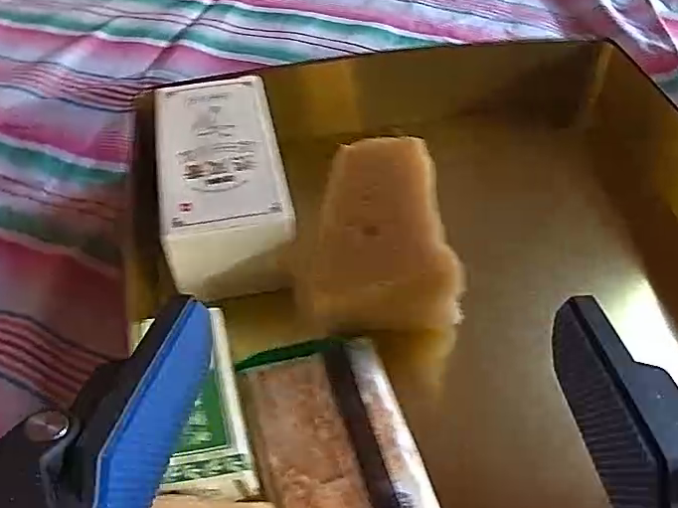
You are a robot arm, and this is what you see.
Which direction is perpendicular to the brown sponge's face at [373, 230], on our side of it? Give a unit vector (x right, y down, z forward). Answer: [-0.12, -0.50, -0.86]
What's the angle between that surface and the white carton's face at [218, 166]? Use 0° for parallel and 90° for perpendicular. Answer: 10°
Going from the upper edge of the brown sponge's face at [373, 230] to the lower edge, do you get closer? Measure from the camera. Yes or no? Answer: yes
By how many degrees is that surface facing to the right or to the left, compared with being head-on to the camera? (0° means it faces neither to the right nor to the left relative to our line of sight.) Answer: left by 5°
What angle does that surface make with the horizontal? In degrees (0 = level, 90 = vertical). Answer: 10°
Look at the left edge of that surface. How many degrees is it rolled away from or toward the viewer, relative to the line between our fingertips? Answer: away by 5°
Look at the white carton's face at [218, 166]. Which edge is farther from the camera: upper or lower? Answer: upper
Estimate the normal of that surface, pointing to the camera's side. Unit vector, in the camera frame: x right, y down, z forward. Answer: [0.02, -0.60, -0.80]
